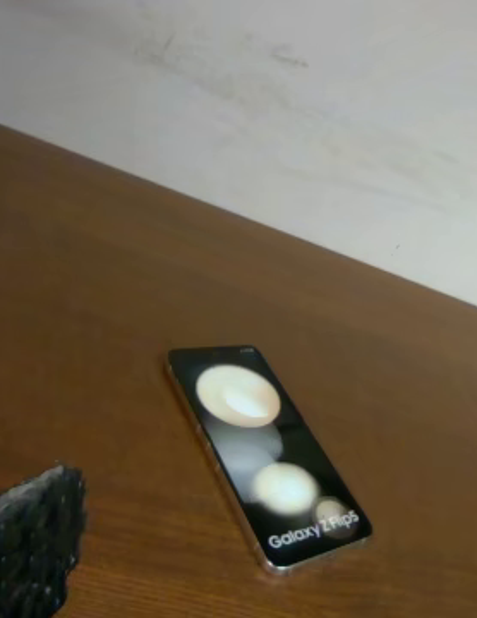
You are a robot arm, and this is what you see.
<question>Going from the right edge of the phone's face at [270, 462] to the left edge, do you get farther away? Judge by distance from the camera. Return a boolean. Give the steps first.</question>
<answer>Normal (right, down, forward): [0.29, -0.79, -0.54]
Result: False</answer>
